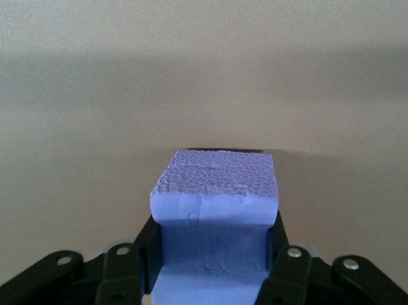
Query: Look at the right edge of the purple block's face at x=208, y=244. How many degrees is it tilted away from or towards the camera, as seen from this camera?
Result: 6° towards the camera.
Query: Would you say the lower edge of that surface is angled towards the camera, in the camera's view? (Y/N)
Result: N
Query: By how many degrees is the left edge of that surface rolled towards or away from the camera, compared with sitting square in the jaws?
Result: 0°.
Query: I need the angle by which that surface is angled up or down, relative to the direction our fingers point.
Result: 7° down.
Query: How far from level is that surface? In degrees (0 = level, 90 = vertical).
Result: 5°.
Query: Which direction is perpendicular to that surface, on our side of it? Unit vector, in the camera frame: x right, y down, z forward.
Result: x=-0.10, y=0.32, z=-0.94
